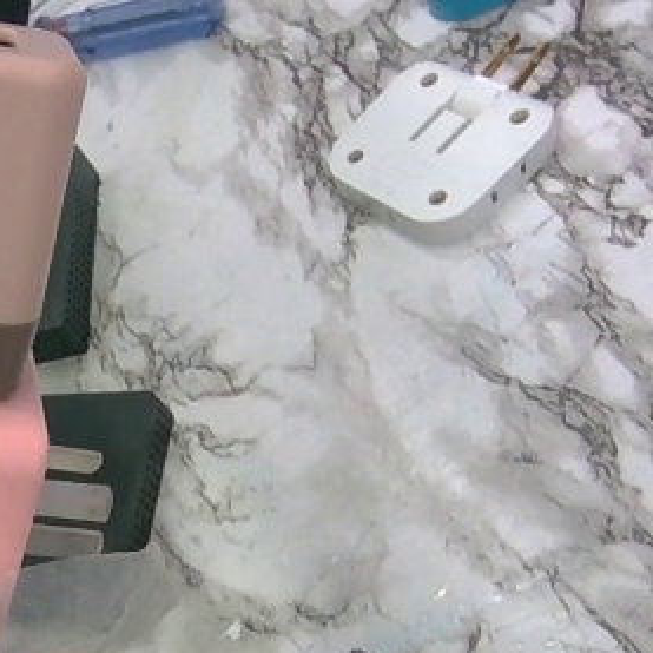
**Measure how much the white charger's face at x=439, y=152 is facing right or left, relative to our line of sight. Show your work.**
Normal (right, down, forward): x=-0.26, y=-0.48, z=-0.84
Result: Left by 15 degrees.

